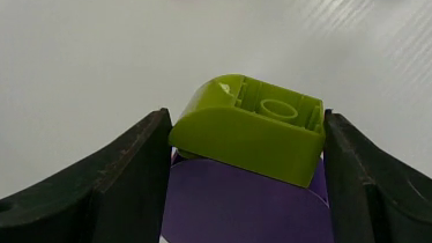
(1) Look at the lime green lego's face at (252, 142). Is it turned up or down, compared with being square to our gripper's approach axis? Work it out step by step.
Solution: Normal (right, down, forward): (-0.19, 0.34, -0.92)
Fingers: (0.06, -0.84, 0.55)
Result: up
